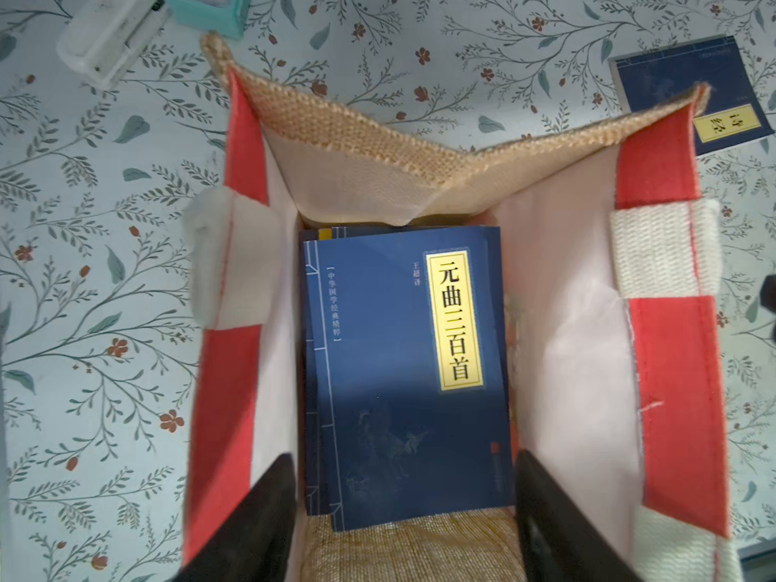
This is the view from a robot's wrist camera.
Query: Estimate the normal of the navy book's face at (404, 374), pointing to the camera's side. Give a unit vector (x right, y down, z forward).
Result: x=0.10, y=-0.04, z=-0.99
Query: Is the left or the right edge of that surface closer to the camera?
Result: Left
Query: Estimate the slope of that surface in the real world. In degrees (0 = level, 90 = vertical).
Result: 3 deg
